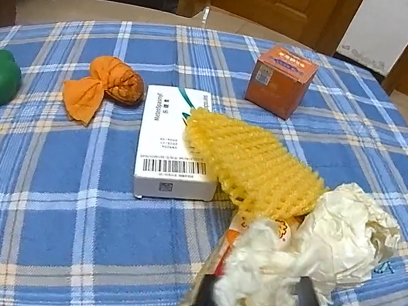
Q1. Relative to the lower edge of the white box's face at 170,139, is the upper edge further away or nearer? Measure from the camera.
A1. Further away

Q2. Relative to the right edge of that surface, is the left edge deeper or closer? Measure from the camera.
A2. Closer

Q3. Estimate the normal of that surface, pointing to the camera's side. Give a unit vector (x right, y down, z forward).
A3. x=0.18, y=-0.67, z=-0.72

